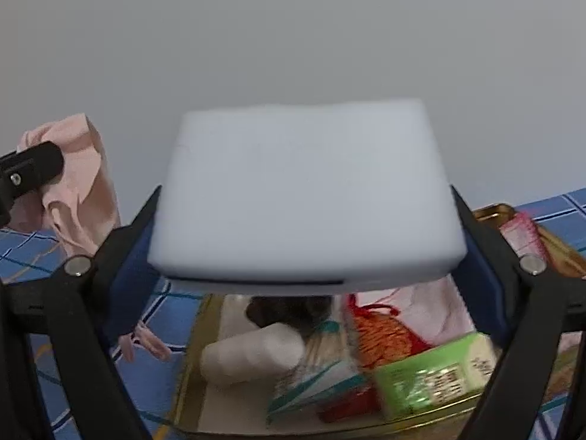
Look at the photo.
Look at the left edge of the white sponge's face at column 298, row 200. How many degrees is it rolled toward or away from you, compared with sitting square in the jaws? Away by 2 degrees
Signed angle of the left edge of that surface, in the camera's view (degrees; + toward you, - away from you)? -3
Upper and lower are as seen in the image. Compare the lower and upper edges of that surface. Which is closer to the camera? Lower
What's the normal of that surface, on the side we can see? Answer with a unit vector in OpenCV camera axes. [-0.05, -0.45, -0.89]
